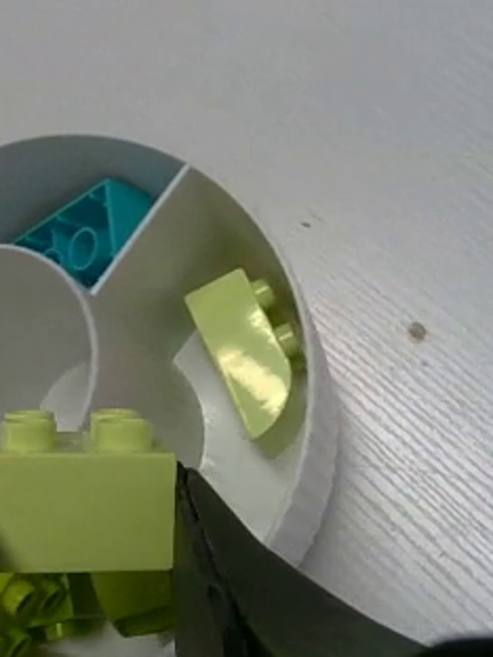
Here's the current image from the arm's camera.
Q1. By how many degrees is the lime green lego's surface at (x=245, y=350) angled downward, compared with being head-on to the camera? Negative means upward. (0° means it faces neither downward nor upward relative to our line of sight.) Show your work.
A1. Normal (right, down, forward): [-0.21, -0.32, -0.93]
Result: -17

